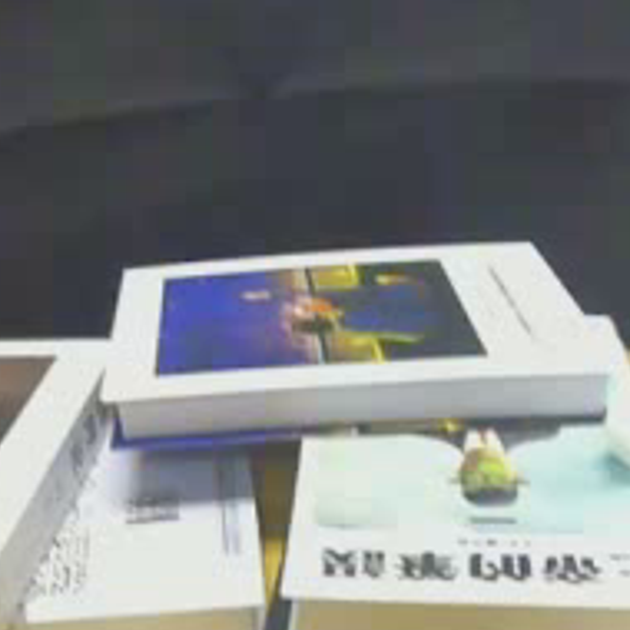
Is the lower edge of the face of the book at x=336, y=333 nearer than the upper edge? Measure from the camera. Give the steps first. Normal (right, down, forward): [-0.07, -0.90, -0.42]
Result: yes
